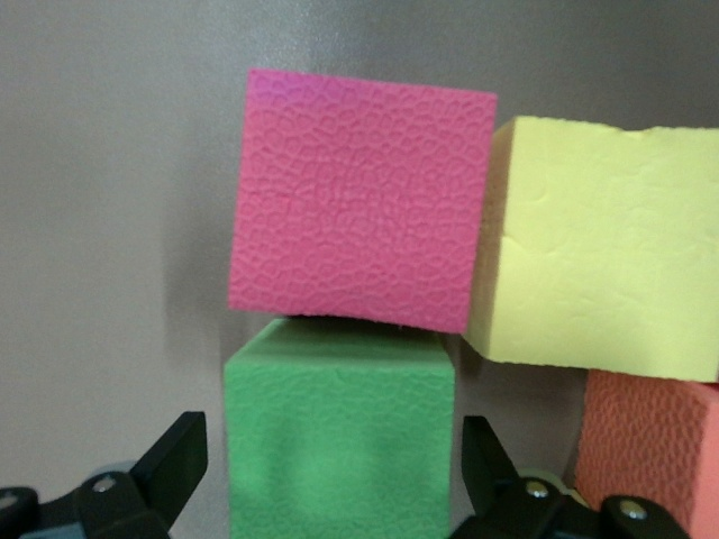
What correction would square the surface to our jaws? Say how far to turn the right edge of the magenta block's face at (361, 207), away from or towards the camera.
0 degrees
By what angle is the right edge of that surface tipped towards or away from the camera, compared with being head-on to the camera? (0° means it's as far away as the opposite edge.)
Towards by 1 degree
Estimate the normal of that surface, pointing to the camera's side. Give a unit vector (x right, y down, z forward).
x=-0.02, y=0.07, z=-1.00
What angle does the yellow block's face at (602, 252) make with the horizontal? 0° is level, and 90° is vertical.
1 degree
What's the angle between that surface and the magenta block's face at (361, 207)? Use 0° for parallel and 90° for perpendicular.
1 degree
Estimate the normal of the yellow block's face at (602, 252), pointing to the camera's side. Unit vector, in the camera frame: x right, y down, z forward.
x=-0.02, y=0.05, z=-1.00
